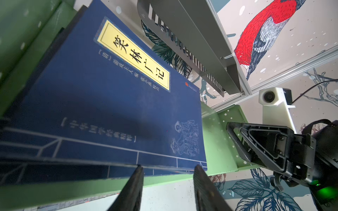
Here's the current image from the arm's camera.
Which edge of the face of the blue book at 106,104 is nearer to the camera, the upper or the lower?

lower

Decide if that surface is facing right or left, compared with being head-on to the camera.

right

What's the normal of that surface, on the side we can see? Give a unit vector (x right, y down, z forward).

(0.71, -0.31, -0.63)

